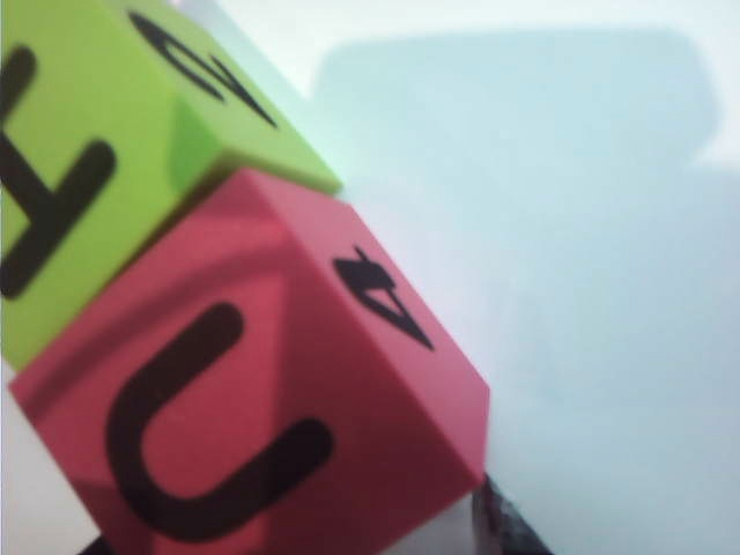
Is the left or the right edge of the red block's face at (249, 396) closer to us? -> Right
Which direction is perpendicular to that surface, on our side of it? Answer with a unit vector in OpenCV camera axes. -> x=-0.16, y=0.02, z=-0.99
